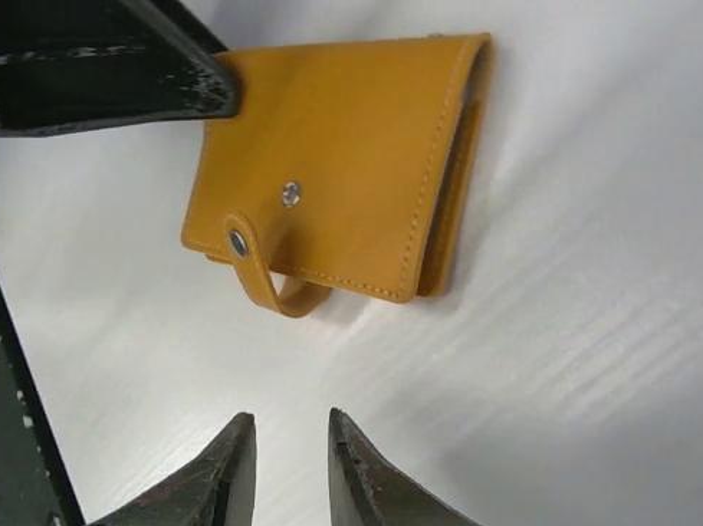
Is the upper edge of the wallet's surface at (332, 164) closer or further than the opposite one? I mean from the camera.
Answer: Further.
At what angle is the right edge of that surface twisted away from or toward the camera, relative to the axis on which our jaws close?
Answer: 40 deg toward.
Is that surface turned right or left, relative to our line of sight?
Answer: Left.
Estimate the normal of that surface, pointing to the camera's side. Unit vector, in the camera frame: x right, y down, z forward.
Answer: (-0.57, -0.14, -0.81)
